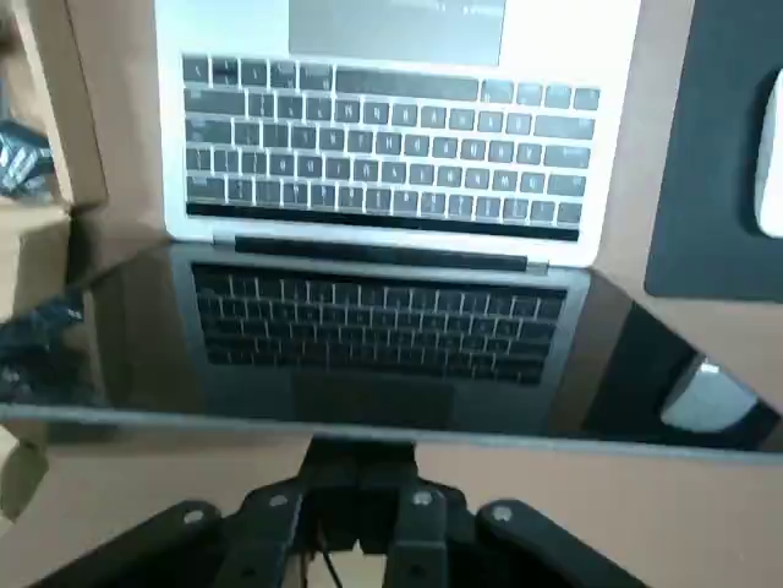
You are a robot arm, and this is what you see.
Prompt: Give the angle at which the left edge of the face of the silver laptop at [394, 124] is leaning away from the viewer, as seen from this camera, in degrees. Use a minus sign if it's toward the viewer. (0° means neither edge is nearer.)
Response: 0

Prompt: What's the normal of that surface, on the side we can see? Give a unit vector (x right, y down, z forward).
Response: [-0.01, 0.24, -0.97]

